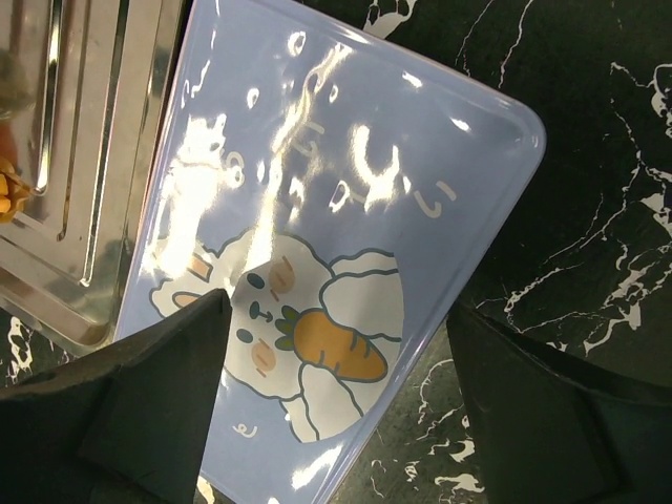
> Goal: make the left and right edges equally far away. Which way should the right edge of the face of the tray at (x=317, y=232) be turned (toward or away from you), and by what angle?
turn it 25° away from me
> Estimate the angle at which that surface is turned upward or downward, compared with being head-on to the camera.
13° downward
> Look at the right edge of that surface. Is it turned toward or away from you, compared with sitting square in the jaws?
toward me
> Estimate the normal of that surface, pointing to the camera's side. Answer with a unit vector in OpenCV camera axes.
x=-0.37, y=0.25, z=-0.89
